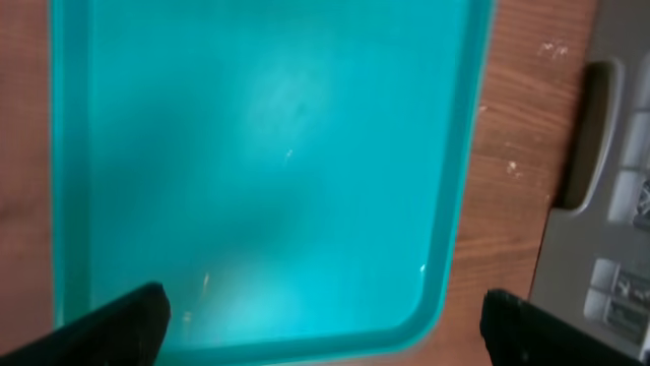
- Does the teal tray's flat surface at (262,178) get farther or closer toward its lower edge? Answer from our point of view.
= Farther
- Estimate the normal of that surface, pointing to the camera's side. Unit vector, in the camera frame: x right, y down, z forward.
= [0.31, 0.18, -0.93]
